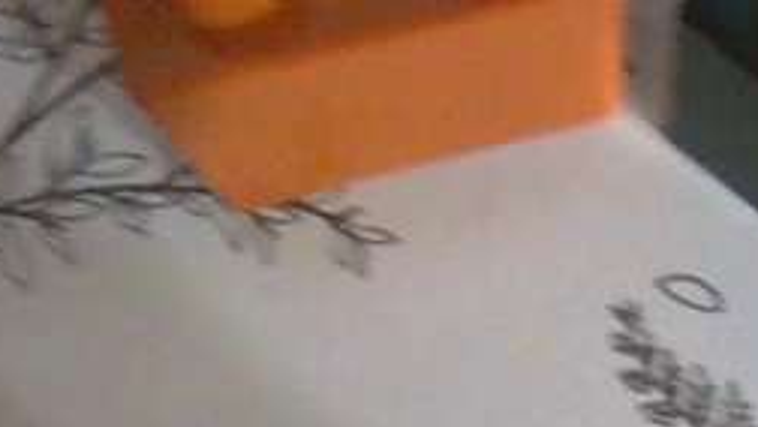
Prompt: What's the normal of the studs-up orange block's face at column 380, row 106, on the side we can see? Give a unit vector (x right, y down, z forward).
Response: [0.23, 0.91, -0.35]

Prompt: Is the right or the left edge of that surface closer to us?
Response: left

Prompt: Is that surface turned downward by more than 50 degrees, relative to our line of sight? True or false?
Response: true

